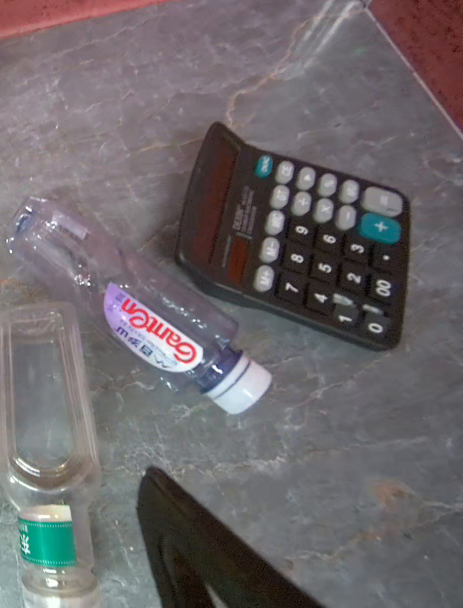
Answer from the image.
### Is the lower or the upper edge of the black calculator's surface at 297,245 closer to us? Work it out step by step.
Normal (right, down, forward): [0.51, -0.30, -0.80]
Result: Lower

